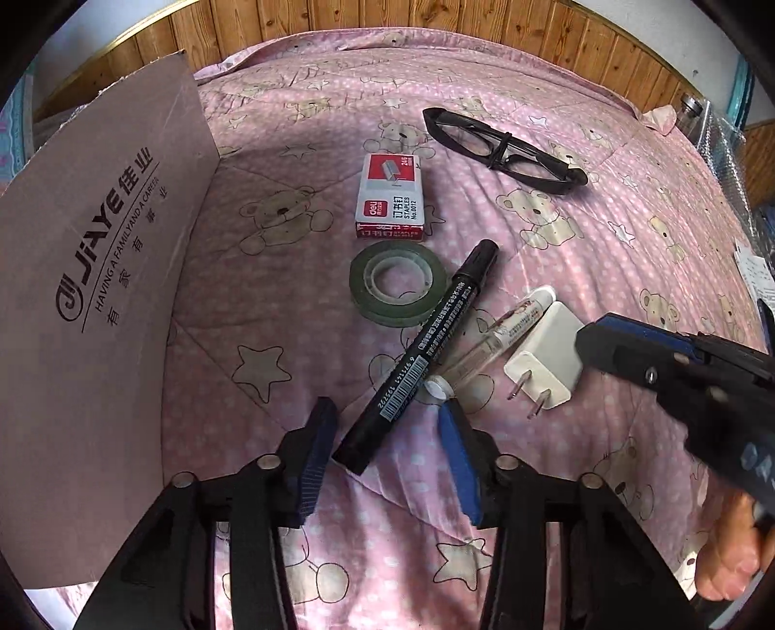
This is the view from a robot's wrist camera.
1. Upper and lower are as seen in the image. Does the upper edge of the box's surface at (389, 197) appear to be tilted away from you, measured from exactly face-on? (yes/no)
yes
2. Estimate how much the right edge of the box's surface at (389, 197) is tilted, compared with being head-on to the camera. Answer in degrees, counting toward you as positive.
-3
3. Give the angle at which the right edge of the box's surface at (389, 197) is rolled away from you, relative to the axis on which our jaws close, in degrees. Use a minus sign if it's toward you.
1
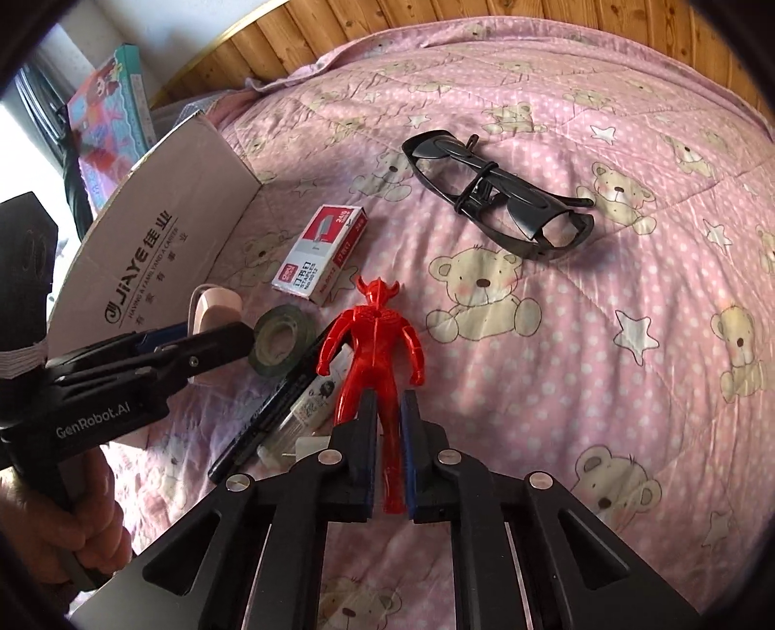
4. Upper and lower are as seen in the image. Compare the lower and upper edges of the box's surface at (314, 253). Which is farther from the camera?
the upper edge
